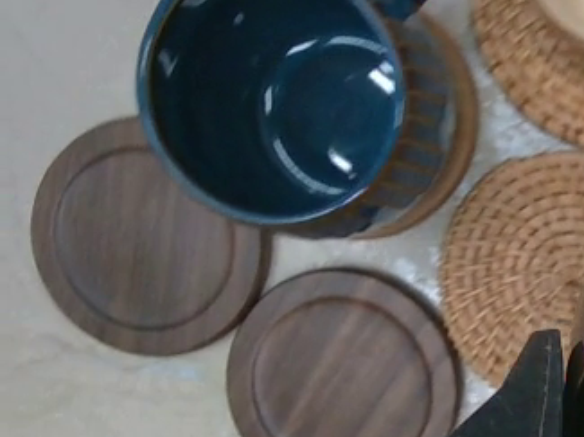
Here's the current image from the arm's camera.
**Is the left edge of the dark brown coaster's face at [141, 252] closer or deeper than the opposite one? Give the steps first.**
Normal (right, down, forward): [-0.42, 0.05, -0.91]
Result: Deeper.

